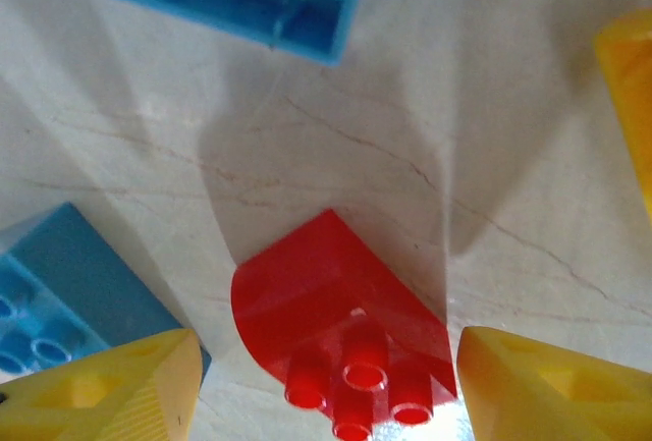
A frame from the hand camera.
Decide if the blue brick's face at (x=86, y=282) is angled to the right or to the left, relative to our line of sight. to the right
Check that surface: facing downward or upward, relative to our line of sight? upward
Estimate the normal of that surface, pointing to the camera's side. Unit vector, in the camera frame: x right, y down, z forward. (0.88, -0.28, -0.38)
